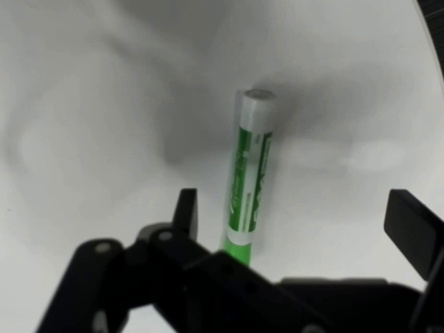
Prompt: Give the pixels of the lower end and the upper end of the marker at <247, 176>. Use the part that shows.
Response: <234, 263> and <261, 89>

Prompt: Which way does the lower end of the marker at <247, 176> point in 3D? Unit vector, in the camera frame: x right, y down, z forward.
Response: x=-0.12, y=0.94, z=0.31

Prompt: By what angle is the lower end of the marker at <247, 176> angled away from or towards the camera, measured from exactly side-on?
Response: 20 degrees away from the camera.

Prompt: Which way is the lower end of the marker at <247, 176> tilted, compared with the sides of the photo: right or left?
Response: Left.

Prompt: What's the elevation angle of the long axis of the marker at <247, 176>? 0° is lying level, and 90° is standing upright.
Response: 9 degrees.

